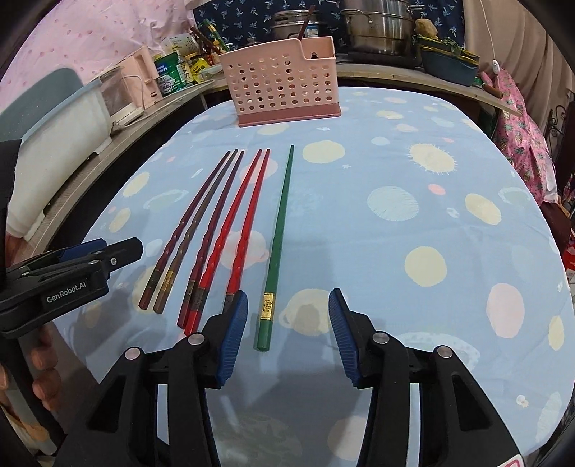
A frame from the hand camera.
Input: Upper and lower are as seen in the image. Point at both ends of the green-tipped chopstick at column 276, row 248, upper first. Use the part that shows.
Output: column 292, row 145 and column 262, row 351
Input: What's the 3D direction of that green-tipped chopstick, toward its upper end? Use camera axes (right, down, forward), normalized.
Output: (0.09, -0.76, 0.64)
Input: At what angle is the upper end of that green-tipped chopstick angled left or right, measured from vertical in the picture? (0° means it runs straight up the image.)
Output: 8° right
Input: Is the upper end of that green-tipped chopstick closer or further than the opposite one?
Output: Further
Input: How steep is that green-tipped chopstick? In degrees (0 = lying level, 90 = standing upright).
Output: 1°
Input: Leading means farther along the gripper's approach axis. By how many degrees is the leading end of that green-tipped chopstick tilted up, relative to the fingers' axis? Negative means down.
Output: 37
